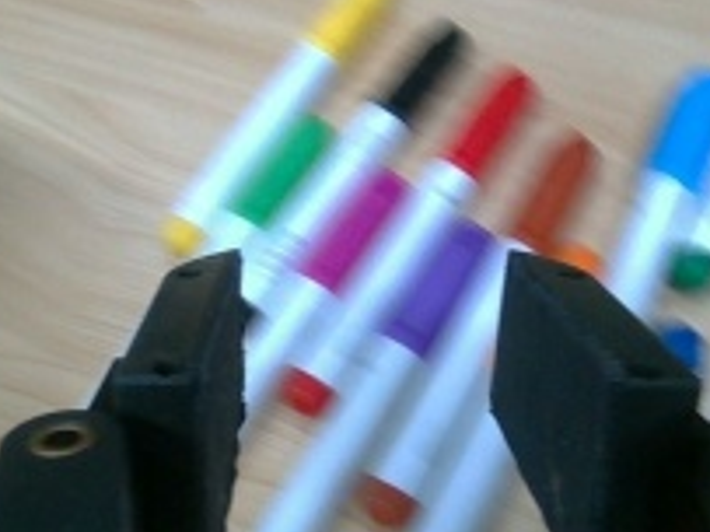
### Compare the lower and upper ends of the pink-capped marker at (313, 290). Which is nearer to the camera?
The lower end.

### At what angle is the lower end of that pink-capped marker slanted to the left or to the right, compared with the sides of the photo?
To the left by 34 deg.

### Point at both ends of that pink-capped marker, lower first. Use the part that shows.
(233, 407) and (393, 174)

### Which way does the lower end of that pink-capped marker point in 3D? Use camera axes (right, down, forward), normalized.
x=-0.52, y=0.78, z=-0.34

